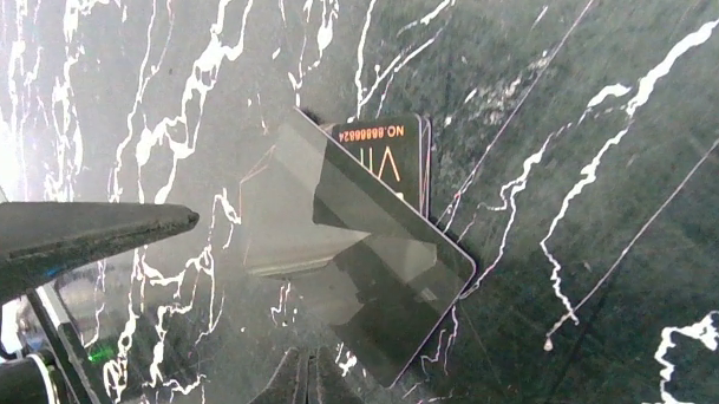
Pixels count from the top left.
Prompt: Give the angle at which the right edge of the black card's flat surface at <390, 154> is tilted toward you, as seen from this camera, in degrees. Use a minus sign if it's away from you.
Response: 38

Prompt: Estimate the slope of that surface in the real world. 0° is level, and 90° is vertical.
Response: 1 degree

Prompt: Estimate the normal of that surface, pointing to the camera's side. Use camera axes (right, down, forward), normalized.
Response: [-0.66, 0.06, -0.75]

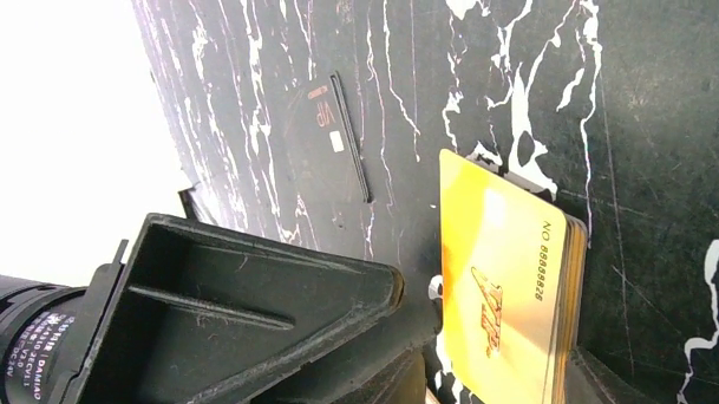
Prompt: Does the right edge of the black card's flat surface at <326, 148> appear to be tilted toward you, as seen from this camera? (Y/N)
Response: Y

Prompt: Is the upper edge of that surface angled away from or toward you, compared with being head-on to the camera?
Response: Toward

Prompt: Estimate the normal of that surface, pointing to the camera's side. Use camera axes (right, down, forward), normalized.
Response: [-0.89, 0.26, -0.37]

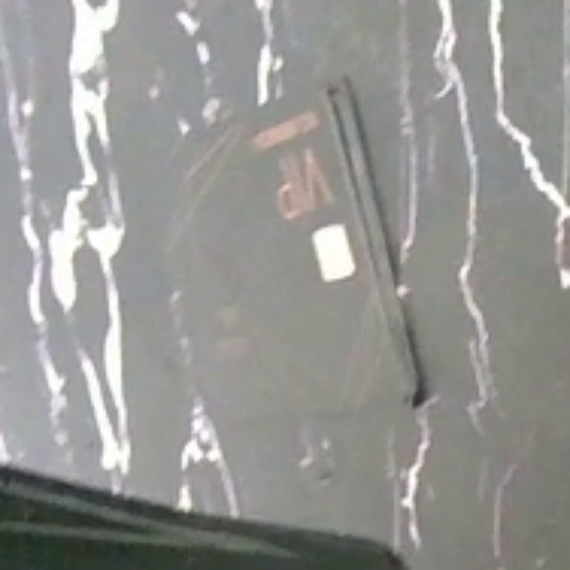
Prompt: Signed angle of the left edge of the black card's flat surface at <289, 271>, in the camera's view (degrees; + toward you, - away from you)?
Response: -65

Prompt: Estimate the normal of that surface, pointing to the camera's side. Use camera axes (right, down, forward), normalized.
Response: [-0.89, 0.18, -0.41]

